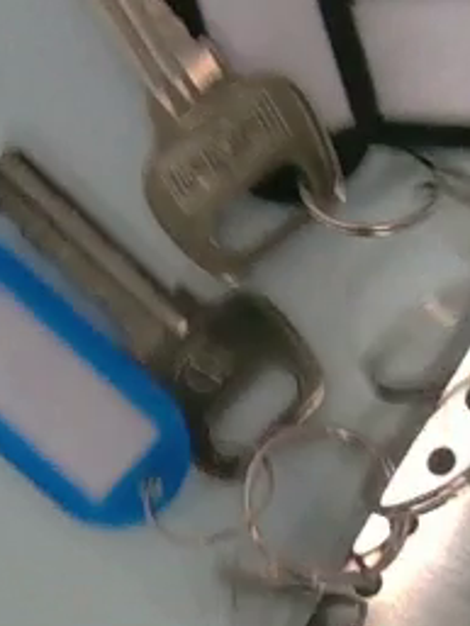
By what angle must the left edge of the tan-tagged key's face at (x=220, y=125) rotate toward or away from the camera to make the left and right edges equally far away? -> Turn it 7° toward the camera.
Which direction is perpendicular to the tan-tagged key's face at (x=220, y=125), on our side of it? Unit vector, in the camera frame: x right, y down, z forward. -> [-0.12, -0.01, -0.99]
